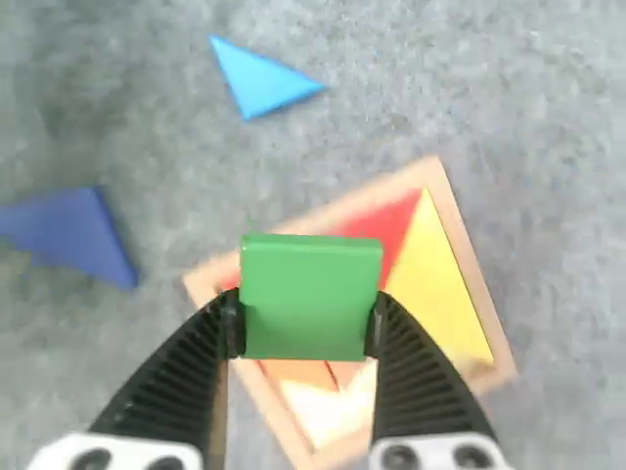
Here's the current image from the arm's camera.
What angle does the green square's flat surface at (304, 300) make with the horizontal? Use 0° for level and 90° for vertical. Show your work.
Normal (right, down, forward): [0.06, 0.32, -0.95]
Up: [0.13, 0.20, -0.97]
Result: 8 degrees
